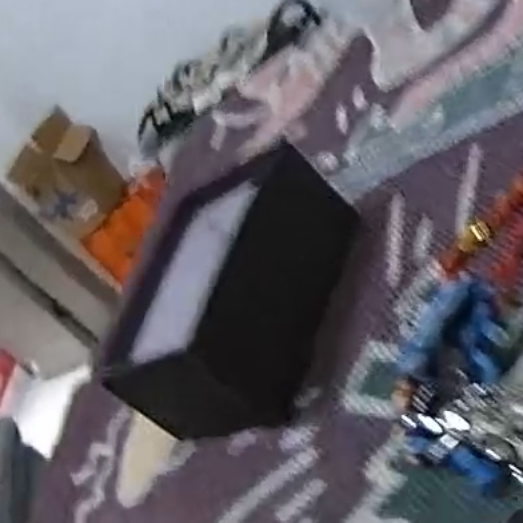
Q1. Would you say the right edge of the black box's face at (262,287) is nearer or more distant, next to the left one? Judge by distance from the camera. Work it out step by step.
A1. Normal (right, down, forward): x=0.58, y=-0.21, z=-0.79
Result: more distant

